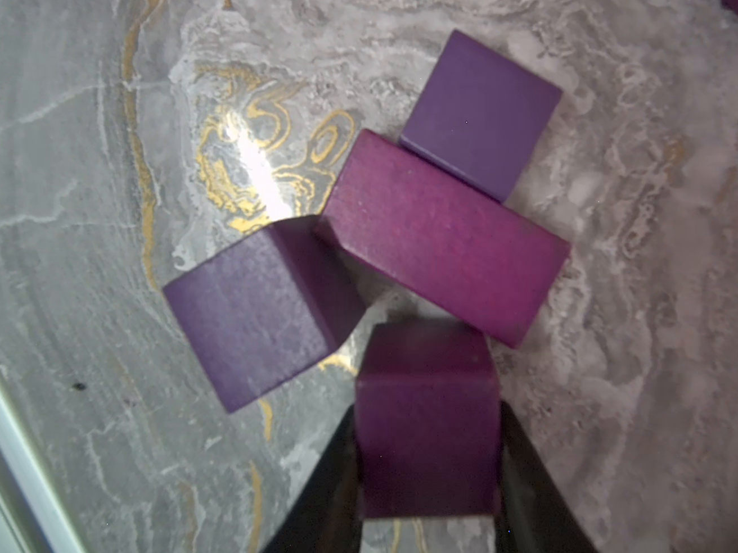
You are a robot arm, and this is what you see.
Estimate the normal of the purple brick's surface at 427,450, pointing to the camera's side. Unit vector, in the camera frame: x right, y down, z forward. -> (-0.15, 0.21, -0.97)
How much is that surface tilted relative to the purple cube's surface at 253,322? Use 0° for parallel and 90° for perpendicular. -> 1°
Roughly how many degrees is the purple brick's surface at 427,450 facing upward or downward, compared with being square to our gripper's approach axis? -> 24° up
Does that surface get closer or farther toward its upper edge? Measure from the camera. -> Closer
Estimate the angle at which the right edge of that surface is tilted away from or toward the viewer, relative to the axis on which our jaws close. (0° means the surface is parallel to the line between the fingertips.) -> 0°
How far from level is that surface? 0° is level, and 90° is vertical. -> 2°
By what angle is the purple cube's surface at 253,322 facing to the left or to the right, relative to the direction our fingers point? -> 2° left
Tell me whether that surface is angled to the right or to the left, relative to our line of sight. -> Left
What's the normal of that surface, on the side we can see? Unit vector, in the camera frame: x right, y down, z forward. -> (-0.18, 0.22, -0.96)
